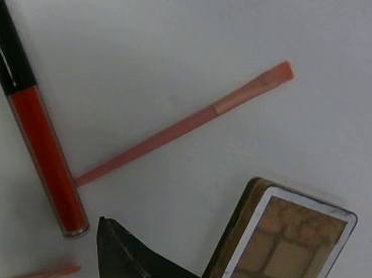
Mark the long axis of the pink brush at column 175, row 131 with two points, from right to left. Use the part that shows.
column 292, row 68 and column 76, row 184
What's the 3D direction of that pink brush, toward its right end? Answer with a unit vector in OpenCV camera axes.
x=0.84, y=-0.47, z=0.28
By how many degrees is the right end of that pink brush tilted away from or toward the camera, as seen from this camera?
17 degrees away from the camera
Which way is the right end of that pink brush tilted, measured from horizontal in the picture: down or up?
up
